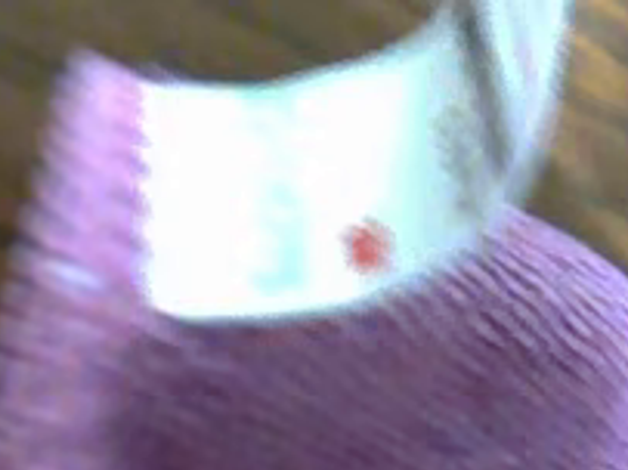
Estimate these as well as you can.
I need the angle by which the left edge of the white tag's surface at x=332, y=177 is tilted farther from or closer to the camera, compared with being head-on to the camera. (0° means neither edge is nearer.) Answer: 28° closer to the camera.
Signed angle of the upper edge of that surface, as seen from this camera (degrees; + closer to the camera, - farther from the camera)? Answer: -10
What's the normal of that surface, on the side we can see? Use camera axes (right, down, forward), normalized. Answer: (0.45, -0.11, -0.88)
